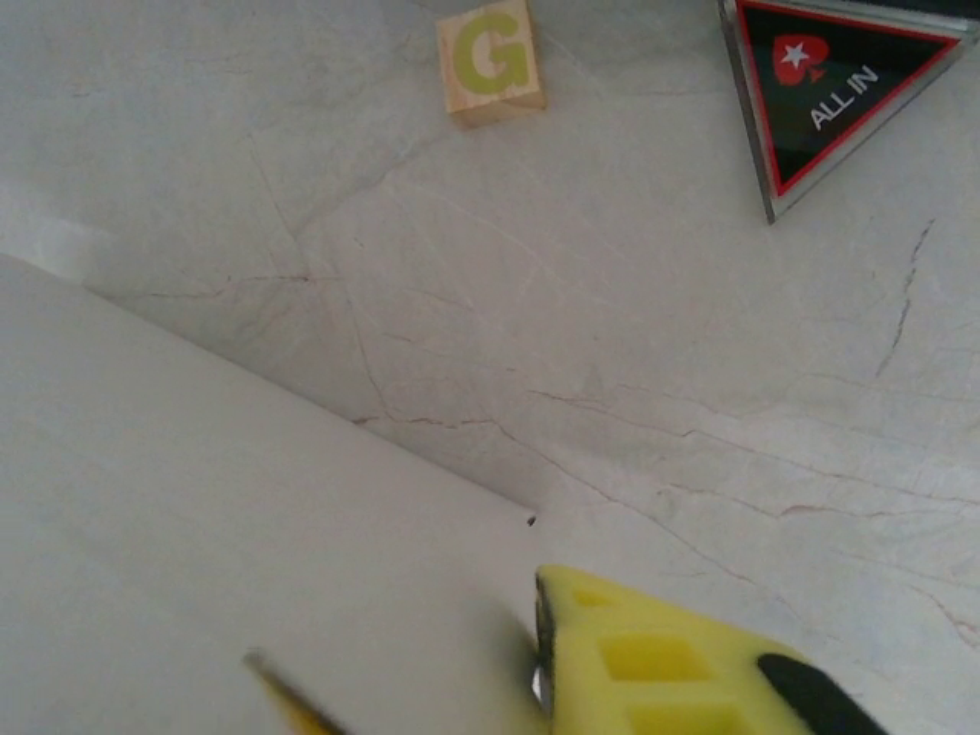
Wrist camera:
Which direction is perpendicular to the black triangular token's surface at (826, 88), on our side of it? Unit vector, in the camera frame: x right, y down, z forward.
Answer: [-0.25, -0.01, -0.97]
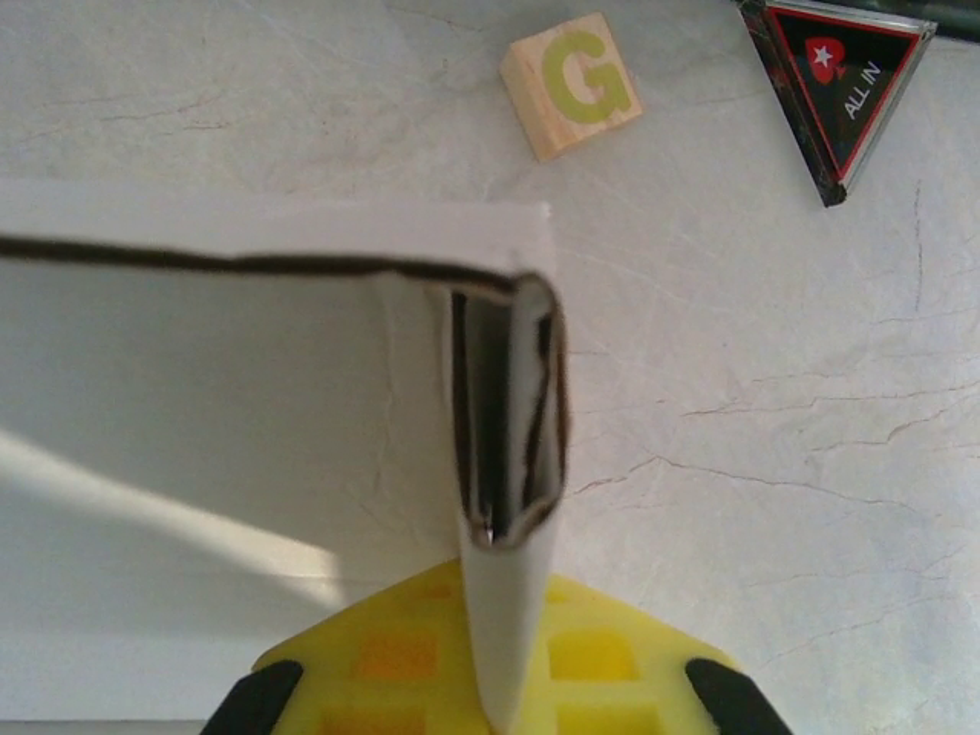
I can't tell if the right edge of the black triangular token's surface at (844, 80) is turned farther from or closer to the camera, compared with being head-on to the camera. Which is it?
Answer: Farther
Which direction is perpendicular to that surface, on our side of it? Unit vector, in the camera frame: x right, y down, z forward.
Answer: [0.24, 0.04, -0.97]
